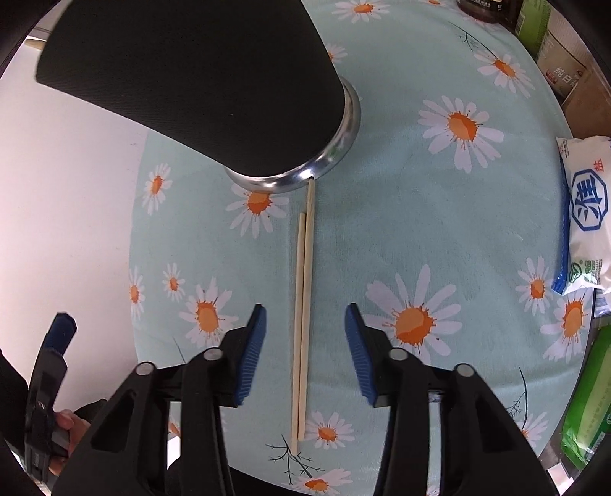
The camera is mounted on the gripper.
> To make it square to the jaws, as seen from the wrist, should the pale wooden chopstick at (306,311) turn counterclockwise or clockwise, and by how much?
Turn it counterclockwise by 2°.
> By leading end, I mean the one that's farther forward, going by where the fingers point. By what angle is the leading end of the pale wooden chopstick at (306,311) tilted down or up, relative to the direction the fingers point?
Up by 72°.
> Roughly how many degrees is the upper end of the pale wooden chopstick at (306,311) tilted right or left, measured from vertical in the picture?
Right by 2°.
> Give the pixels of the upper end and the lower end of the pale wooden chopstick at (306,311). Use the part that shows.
(311,179) and (300,440)
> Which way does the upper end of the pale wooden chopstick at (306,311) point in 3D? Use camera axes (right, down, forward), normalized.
(0.04, -1.00, 0.07)
